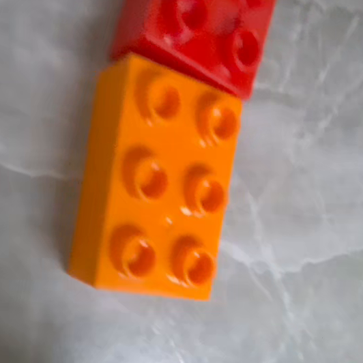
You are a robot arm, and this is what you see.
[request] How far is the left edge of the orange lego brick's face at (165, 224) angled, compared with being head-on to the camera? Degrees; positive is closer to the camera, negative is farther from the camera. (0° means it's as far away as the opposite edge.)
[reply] 30
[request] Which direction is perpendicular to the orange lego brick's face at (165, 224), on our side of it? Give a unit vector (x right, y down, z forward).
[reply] x=0.52, y=-0.04, z=-0.85
